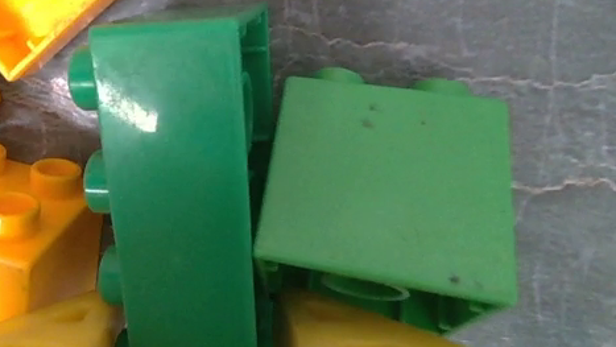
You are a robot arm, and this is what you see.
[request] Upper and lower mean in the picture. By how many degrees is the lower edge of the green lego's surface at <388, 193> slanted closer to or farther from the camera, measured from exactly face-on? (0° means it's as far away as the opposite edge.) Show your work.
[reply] Normal (right, down, forward): [0.08, -0.42, -0.91]
Result: Closer by 23°.
